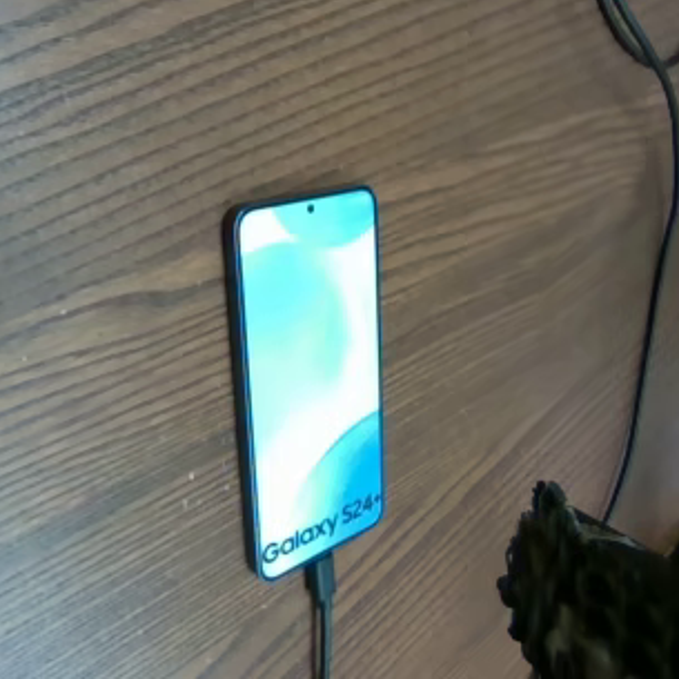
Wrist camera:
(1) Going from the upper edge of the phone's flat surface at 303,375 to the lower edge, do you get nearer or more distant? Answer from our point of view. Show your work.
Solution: Normal (right, down, forward): (0.70, 0.20, -0.69)
Result: more distant
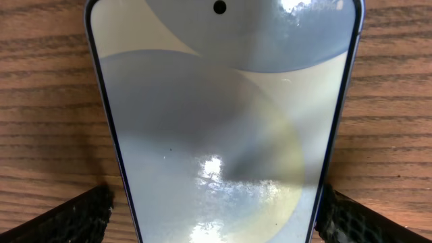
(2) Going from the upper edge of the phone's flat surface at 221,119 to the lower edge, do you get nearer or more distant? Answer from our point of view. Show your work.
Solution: Normal (right, down, forward): (-0.03, 0.42, -0.91)
Result: more distant
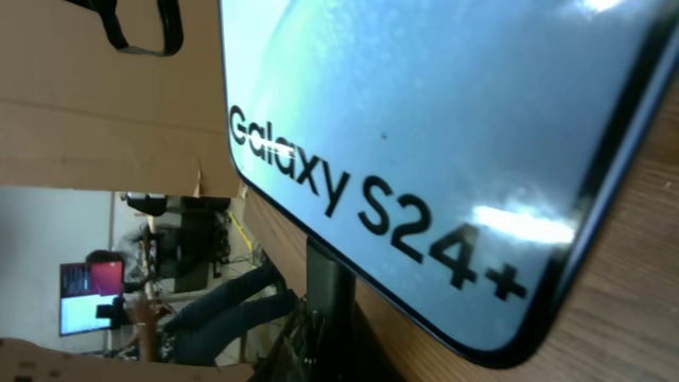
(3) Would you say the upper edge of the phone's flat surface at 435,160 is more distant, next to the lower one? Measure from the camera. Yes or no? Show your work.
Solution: Normal (right, down, forward): (-0.76, 0.22, -0.62)
Result: no
